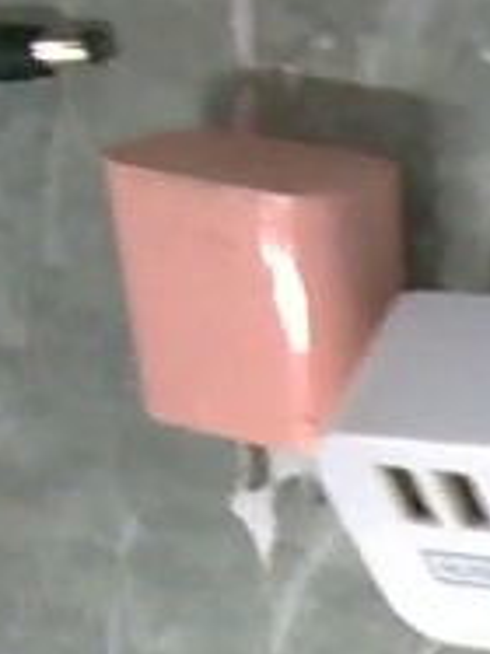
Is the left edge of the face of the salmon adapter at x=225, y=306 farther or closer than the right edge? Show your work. Normal (right, down, forward): [-0.59, 0.31, -0.75]
Result: farther
